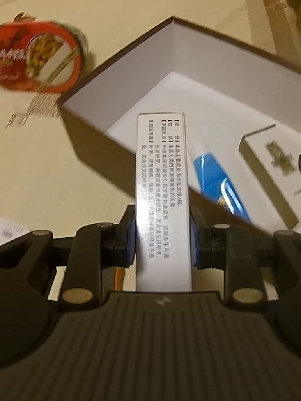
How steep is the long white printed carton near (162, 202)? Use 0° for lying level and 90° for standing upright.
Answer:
10°.
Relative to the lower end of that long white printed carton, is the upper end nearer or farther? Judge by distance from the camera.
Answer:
Farther.
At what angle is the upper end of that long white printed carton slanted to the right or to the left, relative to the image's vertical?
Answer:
0°.
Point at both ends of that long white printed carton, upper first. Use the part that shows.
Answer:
(163, 112) and (161, 292)
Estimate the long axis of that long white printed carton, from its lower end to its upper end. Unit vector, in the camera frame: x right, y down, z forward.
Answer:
(0.02, -0.97, 0.26)
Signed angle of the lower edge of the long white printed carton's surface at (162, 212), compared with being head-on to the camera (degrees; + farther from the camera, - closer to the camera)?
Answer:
-13
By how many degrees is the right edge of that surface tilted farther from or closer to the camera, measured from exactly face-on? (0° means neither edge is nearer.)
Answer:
Closer by 3°.
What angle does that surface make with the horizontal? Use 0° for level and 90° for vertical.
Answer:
10°.
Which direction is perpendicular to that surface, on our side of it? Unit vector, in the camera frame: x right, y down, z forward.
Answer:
(-0.09, -0.26, -0.96)
